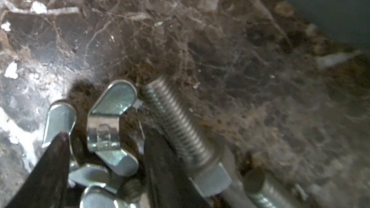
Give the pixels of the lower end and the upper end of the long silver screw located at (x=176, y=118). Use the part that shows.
(x=205, y=166) and (x=153, y=79)

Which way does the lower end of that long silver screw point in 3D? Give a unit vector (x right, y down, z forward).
(0.49, 0.81, 0.34)

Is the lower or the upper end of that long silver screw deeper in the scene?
The lower end.

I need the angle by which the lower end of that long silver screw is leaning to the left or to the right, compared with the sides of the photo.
To the right by 31°.

